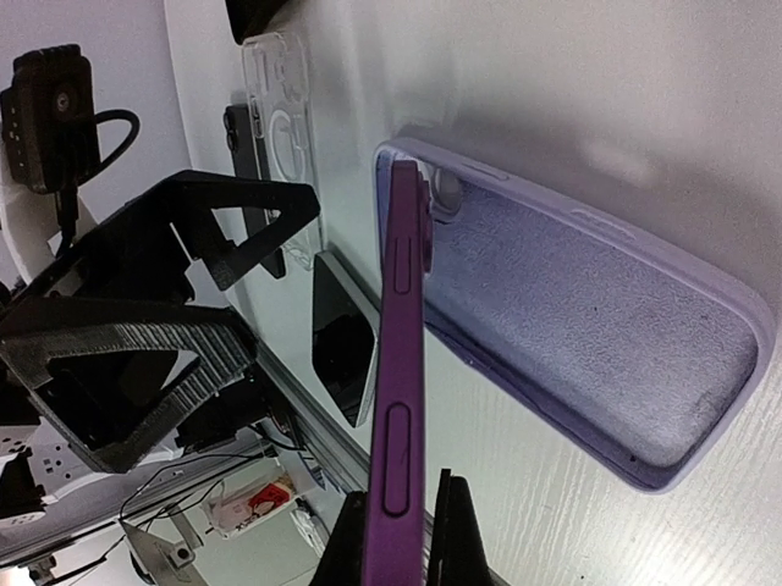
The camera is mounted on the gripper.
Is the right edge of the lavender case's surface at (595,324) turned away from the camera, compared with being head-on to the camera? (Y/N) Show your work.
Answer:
Normal (right, down, forward): [-0.80, 0.35, -0.49]
Result: N
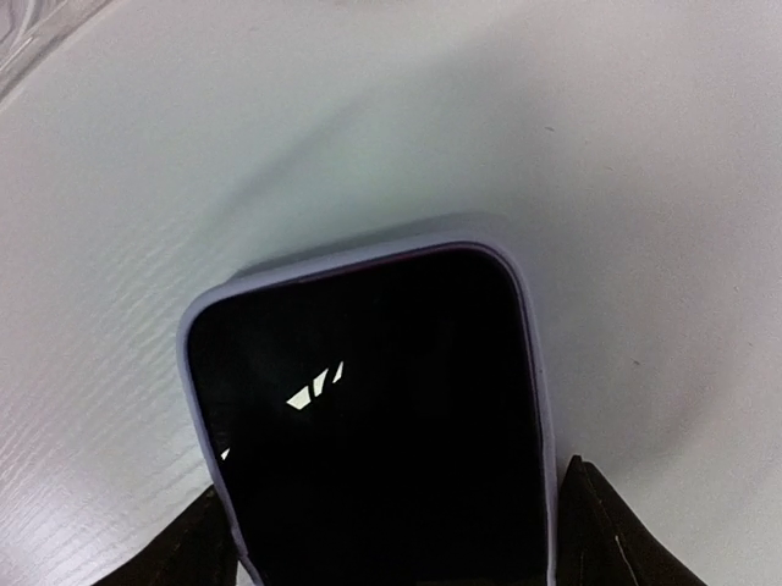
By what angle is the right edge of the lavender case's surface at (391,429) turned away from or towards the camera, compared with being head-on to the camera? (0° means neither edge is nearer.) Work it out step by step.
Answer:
Normal (right, down, forward): [0.04, 0.03, -1.00]
Result: Away from the camera by 2 degrees.
